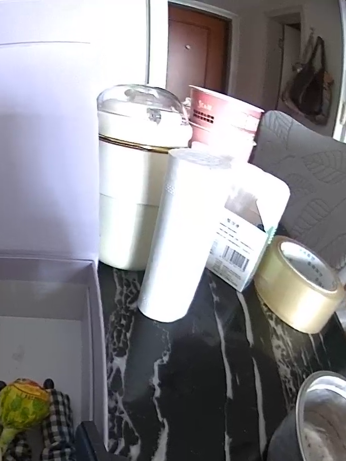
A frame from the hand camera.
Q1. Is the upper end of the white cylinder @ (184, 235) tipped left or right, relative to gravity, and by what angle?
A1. Left by 3°

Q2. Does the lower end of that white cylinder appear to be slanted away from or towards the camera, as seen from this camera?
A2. Away

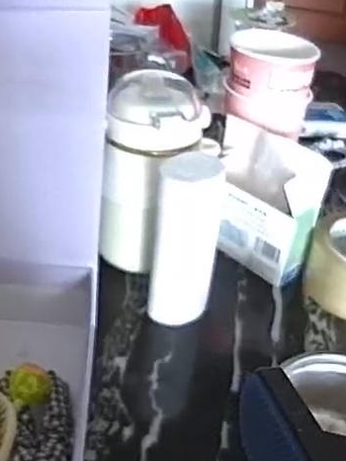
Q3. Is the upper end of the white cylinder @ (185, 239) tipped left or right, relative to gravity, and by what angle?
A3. 0°

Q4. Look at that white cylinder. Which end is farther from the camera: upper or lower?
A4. Lower

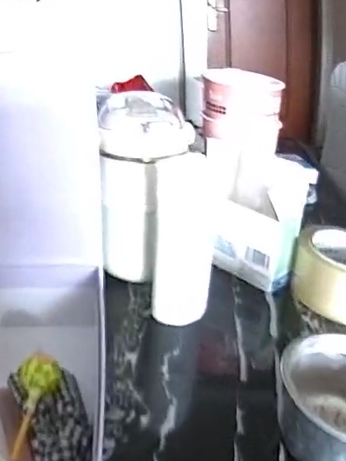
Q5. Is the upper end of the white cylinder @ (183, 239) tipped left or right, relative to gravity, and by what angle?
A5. Left by 1°

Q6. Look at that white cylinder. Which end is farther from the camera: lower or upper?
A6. Lower

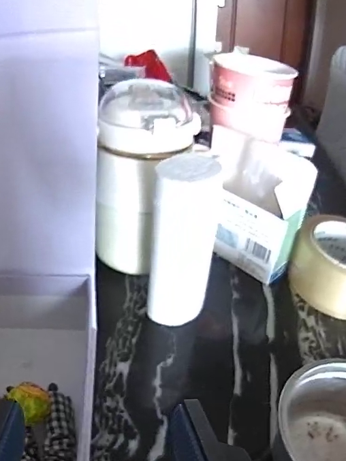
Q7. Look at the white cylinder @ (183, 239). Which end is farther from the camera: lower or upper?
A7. Lower

